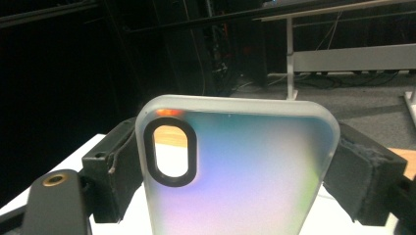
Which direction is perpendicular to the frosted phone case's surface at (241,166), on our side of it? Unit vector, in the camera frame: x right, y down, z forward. [-0.03, 0.42, -0.91]
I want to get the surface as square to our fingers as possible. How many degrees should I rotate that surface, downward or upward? Turn it up by 7 degrees
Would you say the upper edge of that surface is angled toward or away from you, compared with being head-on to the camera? Toward
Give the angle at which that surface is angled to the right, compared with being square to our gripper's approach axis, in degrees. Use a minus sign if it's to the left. -2
